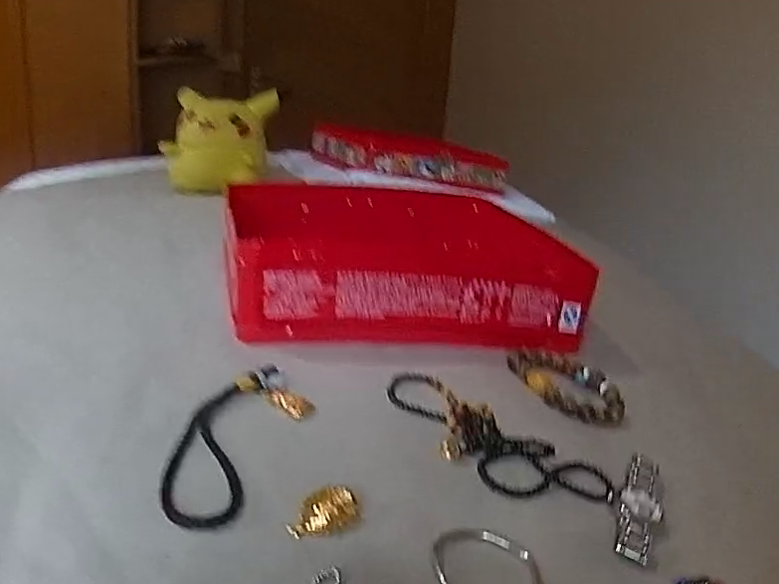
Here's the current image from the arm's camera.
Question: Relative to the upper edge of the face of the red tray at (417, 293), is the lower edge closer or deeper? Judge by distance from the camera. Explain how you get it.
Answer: Normal (right, down, forward): x=0.26, y=0.31, z=-0.91
Result: deeper

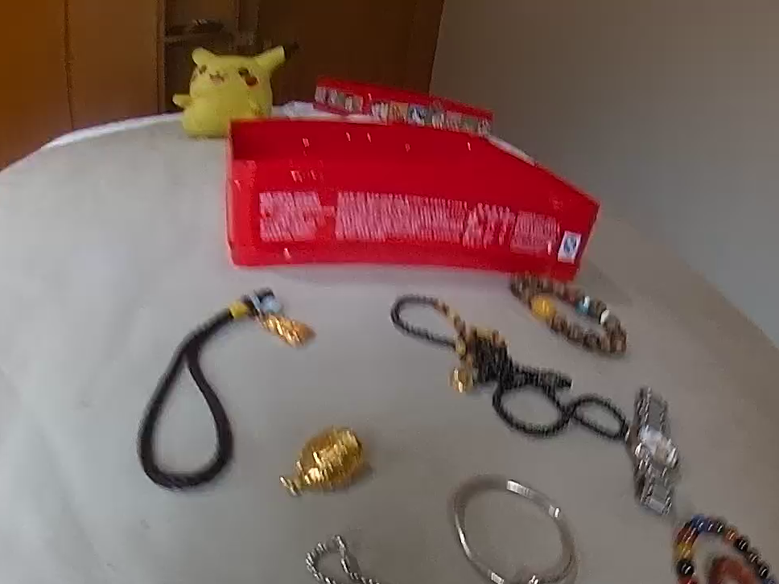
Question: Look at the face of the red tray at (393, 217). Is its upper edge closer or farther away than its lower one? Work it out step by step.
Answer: Normal (right, down, forward): x=0.27, y=0.44, z=-0.86
Result: closer

